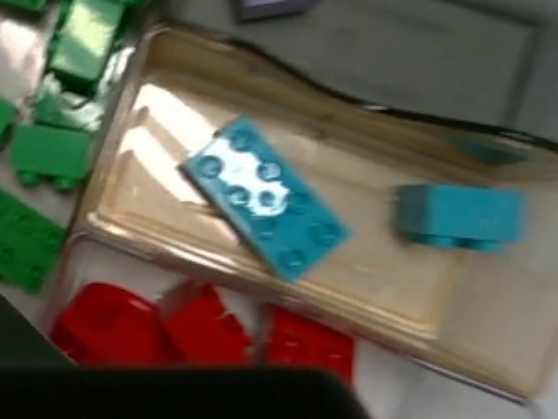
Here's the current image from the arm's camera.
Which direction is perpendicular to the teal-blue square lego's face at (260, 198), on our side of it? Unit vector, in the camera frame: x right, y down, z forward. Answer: [0.22, -0.02, -0.98]
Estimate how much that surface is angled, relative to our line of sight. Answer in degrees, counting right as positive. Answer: 11
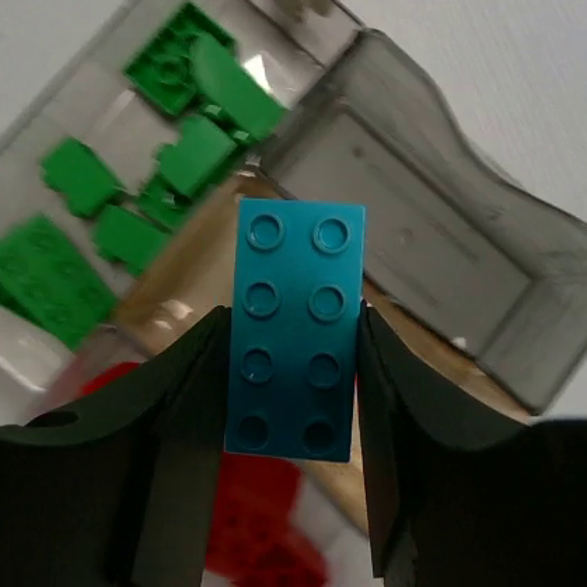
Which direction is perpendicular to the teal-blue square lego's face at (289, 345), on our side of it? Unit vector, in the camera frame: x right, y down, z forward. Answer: [-0.08, -0.01, -1.00]
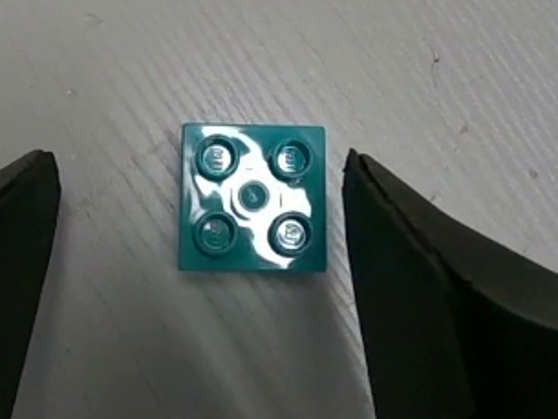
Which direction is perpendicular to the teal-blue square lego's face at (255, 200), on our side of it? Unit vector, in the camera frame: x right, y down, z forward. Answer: [0.16, -0.02, -0.99]
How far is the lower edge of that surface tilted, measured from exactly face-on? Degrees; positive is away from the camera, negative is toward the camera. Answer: -2
